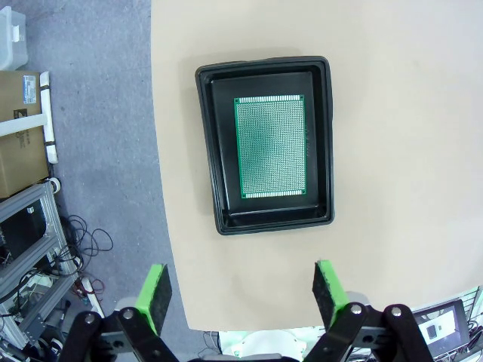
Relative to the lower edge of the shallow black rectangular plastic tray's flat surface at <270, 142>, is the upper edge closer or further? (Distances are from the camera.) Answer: closer
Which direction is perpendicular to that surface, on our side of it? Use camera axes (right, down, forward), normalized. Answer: x=-0.02, y=0.30, z=-0.95
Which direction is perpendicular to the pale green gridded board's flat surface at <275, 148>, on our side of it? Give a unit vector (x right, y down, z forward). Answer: x=-0.02, y=0.30, z=-0.95
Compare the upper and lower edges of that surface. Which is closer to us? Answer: upper
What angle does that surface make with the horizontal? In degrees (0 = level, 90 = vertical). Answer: 0°
